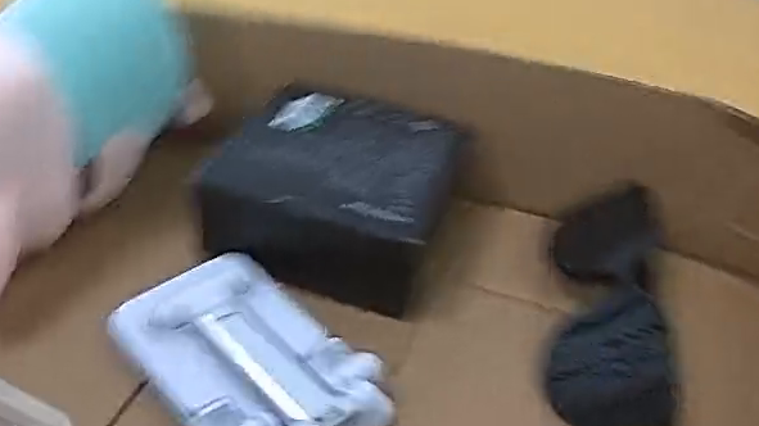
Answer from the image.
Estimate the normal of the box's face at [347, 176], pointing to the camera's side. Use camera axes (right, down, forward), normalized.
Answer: [0.08, -0.79, -0.61]
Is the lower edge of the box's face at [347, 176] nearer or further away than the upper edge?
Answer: Nearer.
